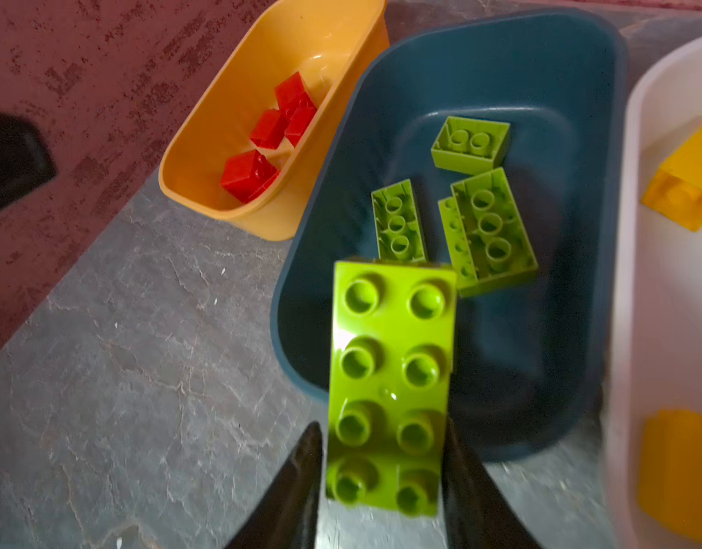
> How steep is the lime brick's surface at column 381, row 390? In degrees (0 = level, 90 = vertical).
32°
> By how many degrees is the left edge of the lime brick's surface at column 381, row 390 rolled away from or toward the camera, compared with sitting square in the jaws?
Away from the camera by 4°
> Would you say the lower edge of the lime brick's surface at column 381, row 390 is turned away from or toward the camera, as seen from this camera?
Away from the camera
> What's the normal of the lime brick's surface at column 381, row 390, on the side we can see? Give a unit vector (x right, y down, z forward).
(-0.14, 0.09, -0.99)
